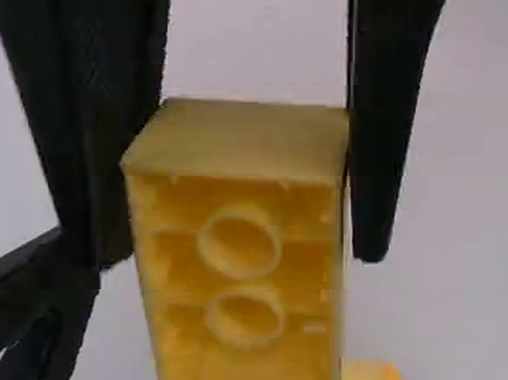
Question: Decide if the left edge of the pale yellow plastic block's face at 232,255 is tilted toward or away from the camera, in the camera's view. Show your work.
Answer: Normal (right, down, forward): x=-0.17, y=0.58, z=-0.79
Result: away

